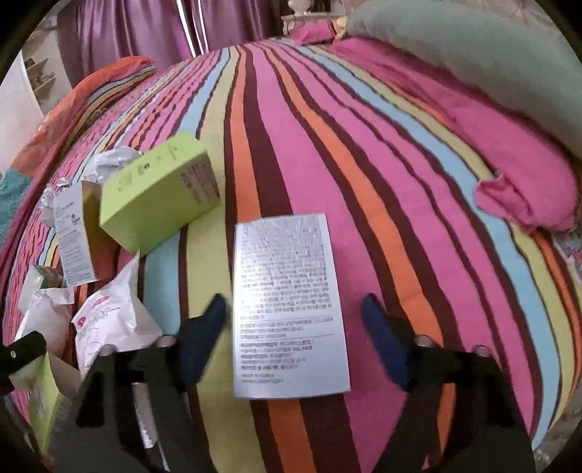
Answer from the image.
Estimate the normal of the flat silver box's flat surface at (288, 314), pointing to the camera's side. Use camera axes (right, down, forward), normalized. (-0.10, -0.51, -0.86)
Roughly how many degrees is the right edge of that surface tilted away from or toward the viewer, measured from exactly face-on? Toward by 7 degrees
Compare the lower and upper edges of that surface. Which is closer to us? Lower
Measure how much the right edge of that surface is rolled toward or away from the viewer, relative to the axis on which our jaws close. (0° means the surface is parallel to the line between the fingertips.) Toward by 5 degrees
